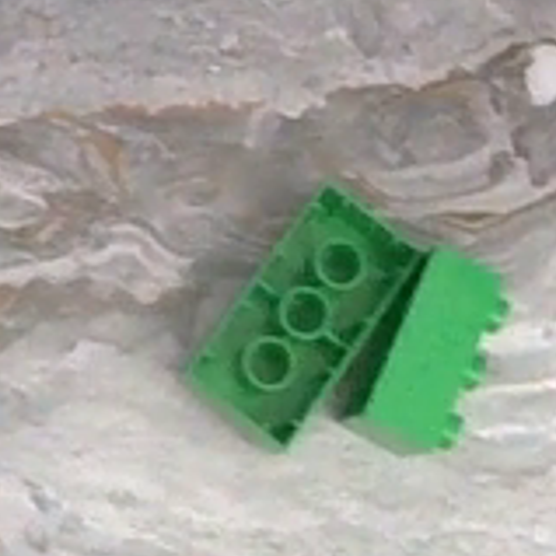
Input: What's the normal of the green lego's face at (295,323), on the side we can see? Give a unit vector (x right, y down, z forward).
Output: x=0.11, y=-0.16, z=-0.98
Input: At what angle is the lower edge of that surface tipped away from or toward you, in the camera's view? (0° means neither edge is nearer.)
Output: 7° toward me.
